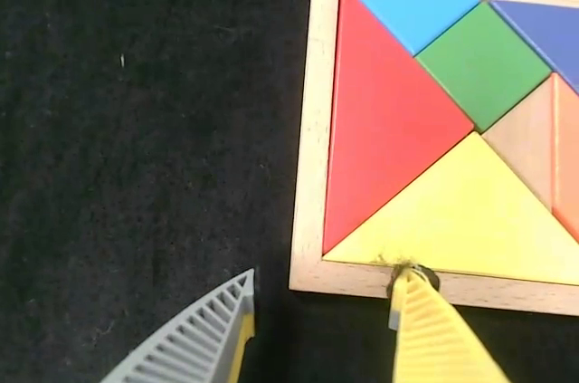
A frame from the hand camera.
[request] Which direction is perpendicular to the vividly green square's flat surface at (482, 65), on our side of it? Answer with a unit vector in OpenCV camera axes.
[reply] (-0.01, -0.16, -0.99)
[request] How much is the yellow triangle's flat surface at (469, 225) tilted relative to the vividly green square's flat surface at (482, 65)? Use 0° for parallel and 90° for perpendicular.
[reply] 2 deg
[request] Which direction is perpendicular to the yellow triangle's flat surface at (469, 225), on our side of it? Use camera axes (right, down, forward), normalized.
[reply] (0.02, -0.16, -0.99)
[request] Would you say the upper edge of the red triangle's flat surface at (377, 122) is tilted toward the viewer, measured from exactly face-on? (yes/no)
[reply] No
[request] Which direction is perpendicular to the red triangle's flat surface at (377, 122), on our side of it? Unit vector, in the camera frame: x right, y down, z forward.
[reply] (0.03, -0.17, -0.98)
